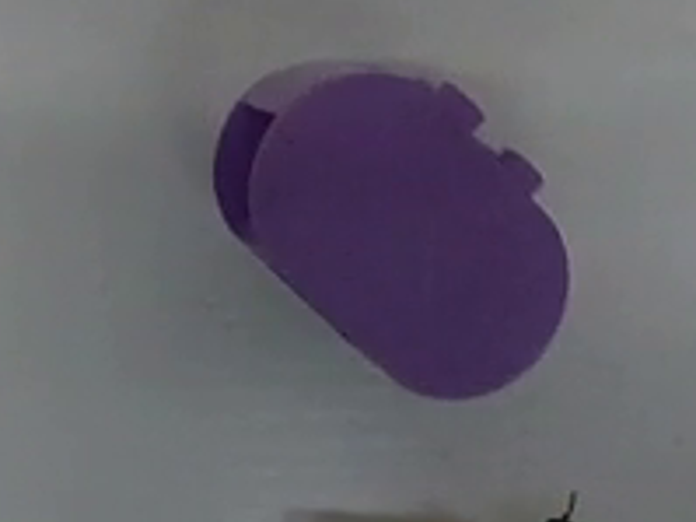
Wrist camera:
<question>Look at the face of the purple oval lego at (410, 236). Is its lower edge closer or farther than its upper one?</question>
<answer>farther</answer>
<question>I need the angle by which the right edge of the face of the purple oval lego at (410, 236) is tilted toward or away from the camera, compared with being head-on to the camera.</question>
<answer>away by 19°</answer>
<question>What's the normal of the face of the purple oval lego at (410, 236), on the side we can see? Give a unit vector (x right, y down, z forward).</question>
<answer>(0.28, 0.20, -0.94)</answer>
